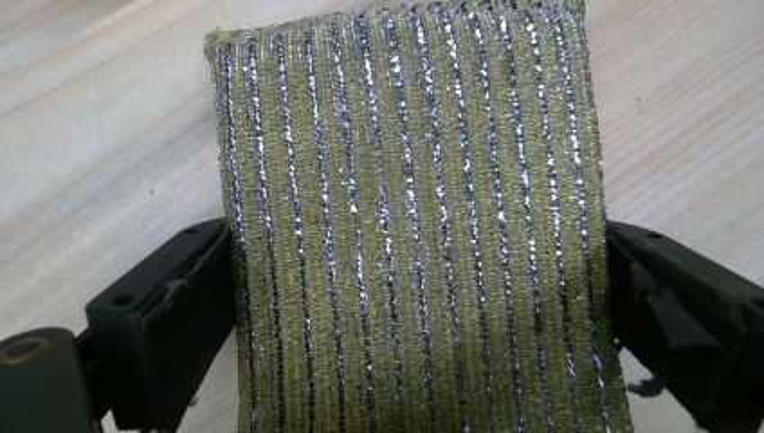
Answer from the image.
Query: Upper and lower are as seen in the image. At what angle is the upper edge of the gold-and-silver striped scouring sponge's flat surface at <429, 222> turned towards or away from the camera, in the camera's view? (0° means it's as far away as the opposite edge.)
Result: 2° away
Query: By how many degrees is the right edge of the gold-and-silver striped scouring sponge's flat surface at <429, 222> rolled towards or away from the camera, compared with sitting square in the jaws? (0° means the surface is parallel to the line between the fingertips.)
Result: 2° towards
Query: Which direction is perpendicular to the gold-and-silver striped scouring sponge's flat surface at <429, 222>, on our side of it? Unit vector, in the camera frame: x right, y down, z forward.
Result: x=-0.04, y=-0.05, z=-1.00
